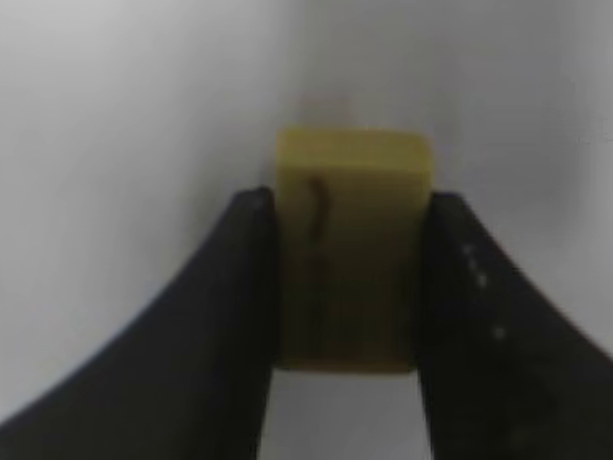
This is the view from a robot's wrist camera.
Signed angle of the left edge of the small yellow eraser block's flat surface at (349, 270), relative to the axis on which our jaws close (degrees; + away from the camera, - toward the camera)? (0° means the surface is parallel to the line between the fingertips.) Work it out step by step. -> Normal (right, down, forward): [-0.05, 0.40, -0.91]
Line between the fingertips: [1.00, 0.01, -0.03]
Result: 1
